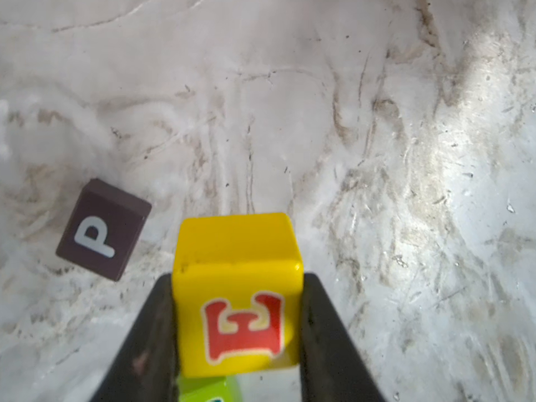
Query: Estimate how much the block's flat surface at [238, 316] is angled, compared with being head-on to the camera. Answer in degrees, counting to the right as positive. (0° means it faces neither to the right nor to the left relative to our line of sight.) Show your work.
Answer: Normal (right, down, forward): (0.12, 0.46, -0.88)
Result: 4
